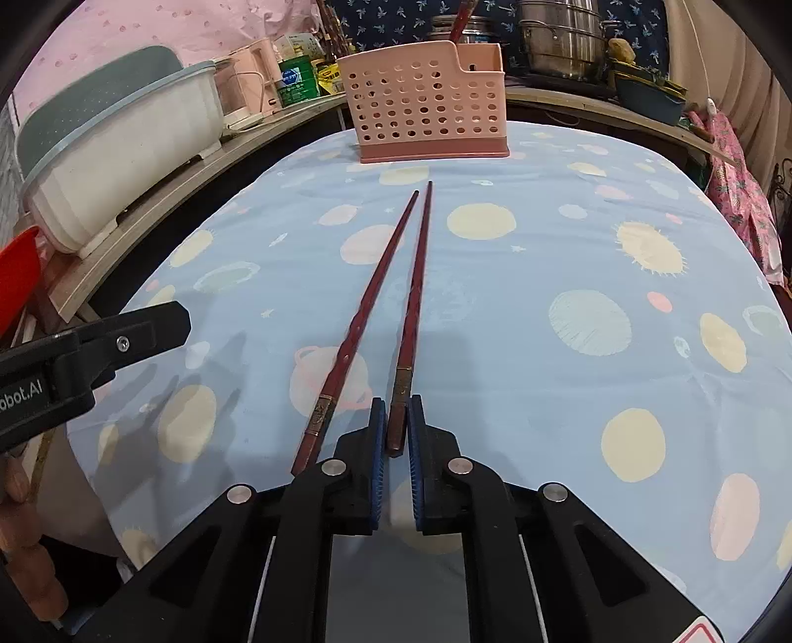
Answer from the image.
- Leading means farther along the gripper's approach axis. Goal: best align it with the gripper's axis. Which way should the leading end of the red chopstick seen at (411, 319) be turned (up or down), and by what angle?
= Turn it down by 37 degrees
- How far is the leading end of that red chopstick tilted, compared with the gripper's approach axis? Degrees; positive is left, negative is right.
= -10
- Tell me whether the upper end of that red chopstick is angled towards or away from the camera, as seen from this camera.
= Away
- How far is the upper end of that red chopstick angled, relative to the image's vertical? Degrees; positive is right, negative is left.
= 8
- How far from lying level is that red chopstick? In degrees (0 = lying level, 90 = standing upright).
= 0 degrees
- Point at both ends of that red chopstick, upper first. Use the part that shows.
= (430, 181) and (391, 457)
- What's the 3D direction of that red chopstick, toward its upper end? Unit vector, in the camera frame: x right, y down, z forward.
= [0.14, -0.76, 0.64]
